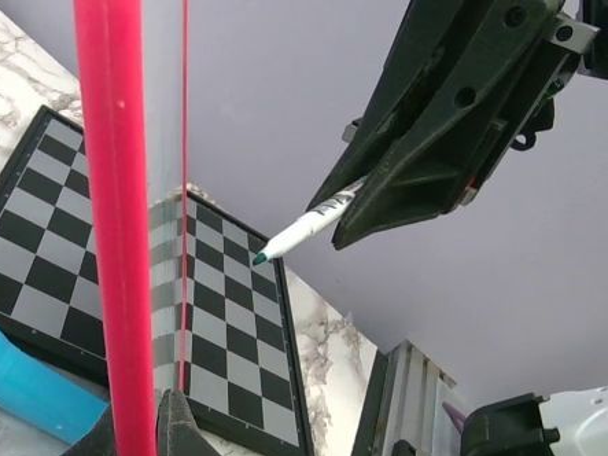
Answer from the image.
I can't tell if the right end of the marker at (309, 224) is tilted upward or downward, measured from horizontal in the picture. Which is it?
Upward.
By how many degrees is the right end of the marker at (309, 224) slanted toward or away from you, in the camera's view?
48° away from me.
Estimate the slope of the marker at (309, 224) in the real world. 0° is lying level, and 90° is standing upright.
23°.
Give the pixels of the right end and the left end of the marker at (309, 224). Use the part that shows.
(368, 182) and (253, 264)
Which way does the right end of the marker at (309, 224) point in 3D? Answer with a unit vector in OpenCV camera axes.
(0.57, -0.40, 0.72)
